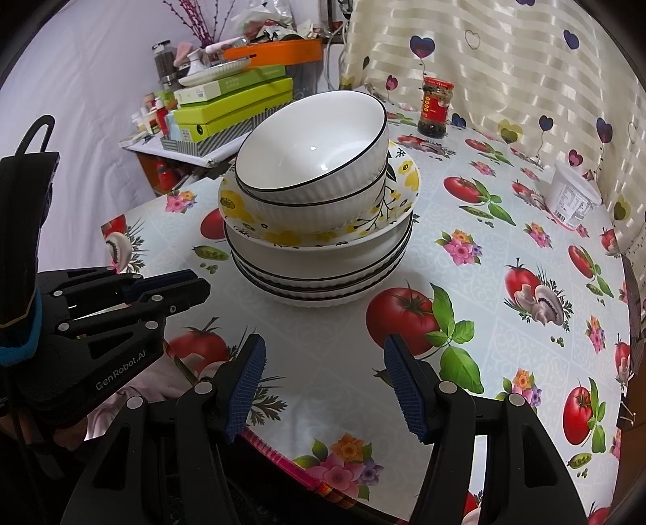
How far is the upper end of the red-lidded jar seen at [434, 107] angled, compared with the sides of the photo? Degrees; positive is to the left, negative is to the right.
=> -8
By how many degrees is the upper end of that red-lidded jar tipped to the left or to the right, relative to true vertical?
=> 1 deg to the left
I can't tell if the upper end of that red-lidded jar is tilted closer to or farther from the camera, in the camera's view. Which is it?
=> Closer to the camera
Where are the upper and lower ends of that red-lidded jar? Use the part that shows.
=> [438, 79] and [430, 136]
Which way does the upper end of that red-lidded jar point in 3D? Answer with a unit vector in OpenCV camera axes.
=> [-0.06, -0.64, -0.77]
